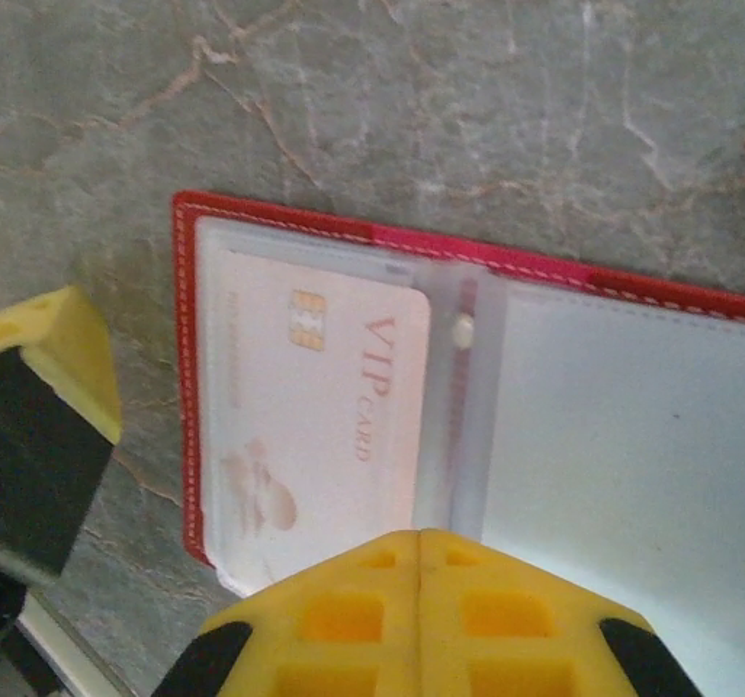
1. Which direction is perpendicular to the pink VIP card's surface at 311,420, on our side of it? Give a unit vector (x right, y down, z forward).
x=-0.60, y=0.20, z=-0.77
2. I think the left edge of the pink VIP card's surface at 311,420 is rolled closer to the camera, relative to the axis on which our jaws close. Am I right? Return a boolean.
False
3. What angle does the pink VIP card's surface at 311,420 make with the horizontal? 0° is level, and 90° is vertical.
2°
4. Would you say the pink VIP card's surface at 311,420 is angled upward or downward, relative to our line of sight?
Downward
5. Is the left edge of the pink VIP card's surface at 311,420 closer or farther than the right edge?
Farther
